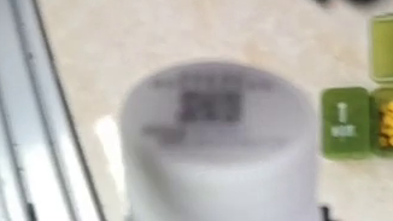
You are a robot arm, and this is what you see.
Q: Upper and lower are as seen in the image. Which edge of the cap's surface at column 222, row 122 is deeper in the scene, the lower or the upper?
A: The upper edge
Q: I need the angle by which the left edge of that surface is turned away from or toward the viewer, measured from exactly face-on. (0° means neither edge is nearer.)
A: 4° away from the viewer
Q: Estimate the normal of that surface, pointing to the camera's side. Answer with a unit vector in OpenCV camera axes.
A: [-0.06, -0.84, -0.54]
